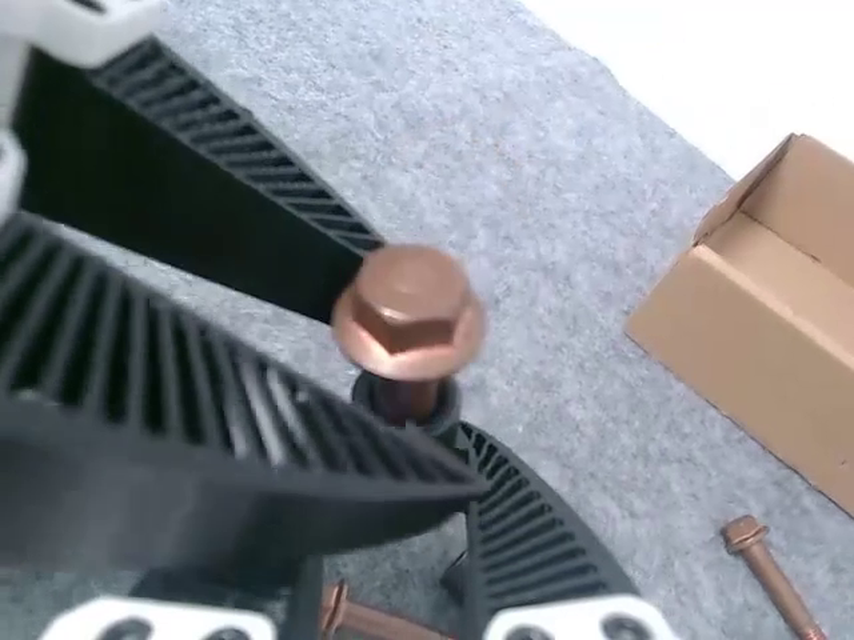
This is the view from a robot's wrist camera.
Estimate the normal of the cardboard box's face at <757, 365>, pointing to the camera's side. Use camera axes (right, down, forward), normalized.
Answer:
[-0.65, 0.50, -0.58]
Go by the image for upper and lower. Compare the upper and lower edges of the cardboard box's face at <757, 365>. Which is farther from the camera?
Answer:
lower
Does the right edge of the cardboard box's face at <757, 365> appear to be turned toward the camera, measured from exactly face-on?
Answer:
yes
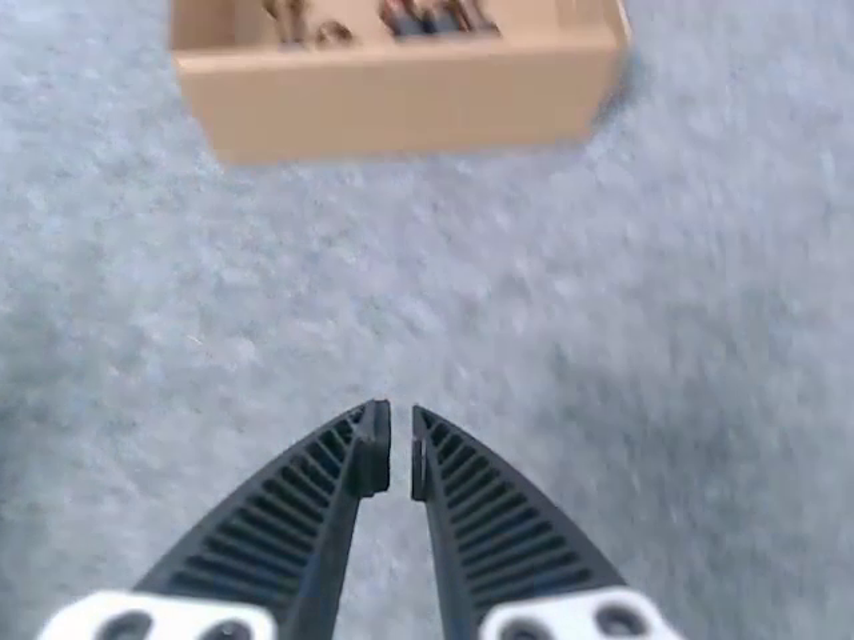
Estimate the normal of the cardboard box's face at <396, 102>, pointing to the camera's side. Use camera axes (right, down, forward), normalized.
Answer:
[0.05, 0.93, -0.36]
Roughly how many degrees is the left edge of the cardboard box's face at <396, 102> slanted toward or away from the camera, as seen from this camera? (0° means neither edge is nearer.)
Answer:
2 deg toward
